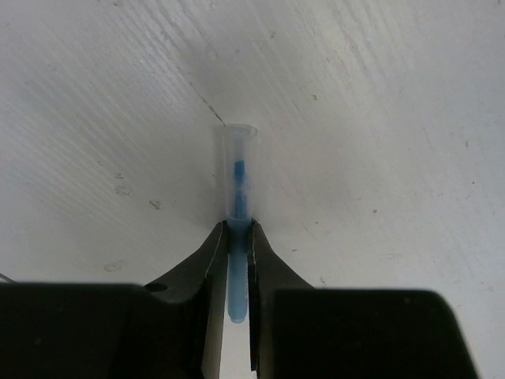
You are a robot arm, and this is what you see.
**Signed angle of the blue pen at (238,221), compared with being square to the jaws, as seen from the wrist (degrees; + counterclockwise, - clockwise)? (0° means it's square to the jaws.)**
-2

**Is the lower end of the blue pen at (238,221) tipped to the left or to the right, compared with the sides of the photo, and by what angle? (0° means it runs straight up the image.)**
to the left by 1 degree

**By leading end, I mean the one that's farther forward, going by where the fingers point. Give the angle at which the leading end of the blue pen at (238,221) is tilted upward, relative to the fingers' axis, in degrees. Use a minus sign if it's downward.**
70

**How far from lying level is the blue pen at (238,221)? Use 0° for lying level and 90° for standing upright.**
6 degrees

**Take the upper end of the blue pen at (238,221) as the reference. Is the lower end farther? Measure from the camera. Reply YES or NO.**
YES

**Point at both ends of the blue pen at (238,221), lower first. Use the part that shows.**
(236,322) and (240,125)

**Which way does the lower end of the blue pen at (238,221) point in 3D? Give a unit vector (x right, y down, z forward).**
x=-0.04, y=0.87, z=0.49

